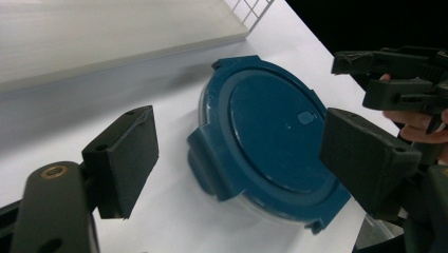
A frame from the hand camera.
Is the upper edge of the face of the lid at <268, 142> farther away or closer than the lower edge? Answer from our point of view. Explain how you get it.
Normal (right, down, forward): x=0.45, y=-0.47, z=-0.76
Result: farther away

